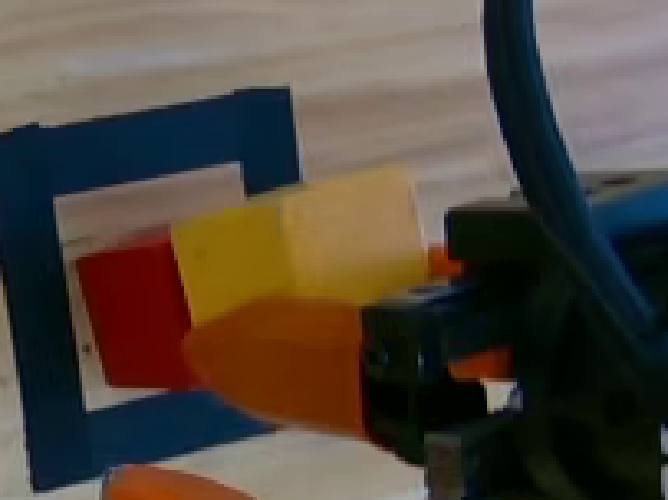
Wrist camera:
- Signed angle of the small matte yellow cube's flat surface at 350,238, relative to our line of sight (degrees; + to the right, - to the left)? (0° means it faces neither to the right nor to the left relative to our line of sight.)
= 42
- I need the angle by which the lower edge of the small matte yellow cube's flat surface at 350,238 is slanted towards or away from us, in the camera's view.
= towards by 5 degrees
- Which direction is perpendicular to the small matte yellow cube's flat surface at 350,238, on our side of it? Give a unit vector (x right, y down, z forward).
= (0.66, -0.06, -0.75)
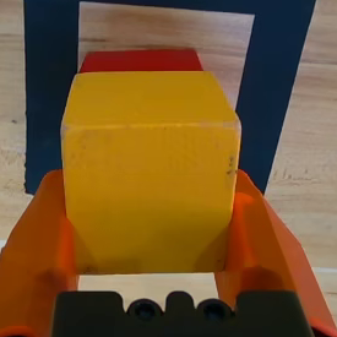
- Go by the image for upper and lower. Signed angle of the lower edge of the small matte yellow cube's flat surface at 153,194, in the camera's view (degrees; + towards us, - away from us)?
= -30
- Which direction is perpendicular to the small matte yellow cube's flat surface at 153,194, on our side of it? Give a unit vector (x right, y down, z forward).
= (0.08, 0.45, -0.89)
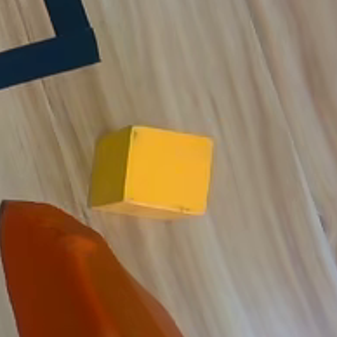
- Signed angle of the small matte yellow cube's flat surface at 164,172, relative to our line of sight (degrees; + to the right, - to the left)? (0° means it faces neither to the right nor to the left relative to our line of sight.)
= 30
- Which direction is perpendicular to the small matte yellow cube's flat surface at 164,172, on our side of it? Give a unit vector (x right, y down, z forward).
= (0.50, -0.12, -0.86)
